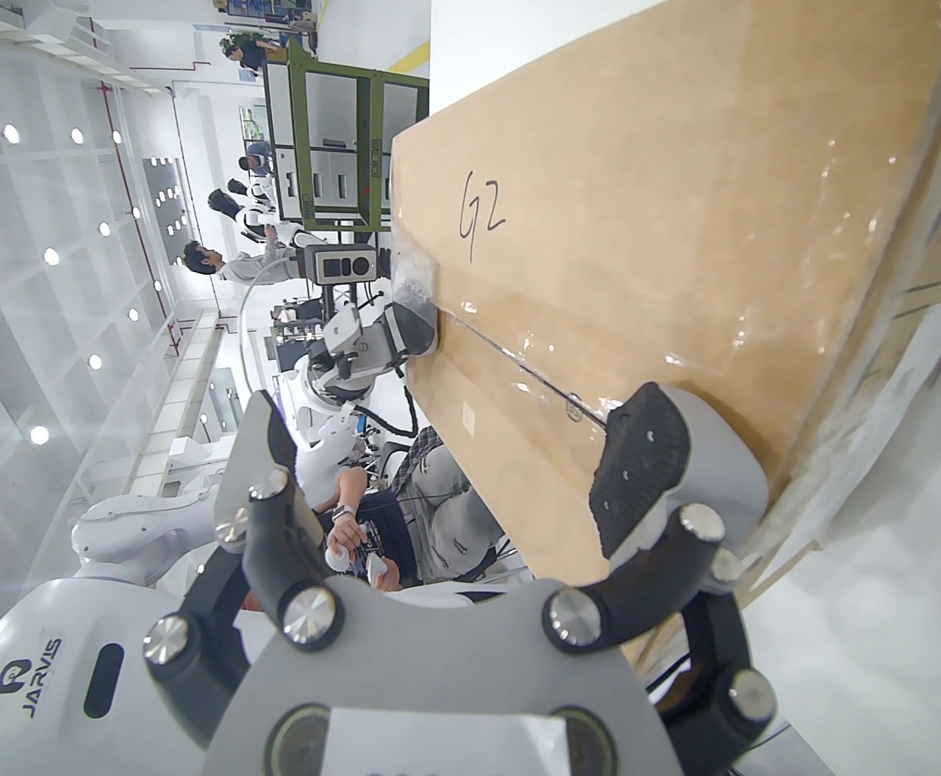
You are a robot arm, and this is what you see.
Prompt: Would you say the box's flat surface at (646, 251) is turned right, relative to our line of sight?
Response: No.

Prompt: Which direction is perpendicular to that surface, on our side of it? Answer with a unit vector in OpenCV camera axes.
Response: x=-0.90, y=0.20, z=-0.38

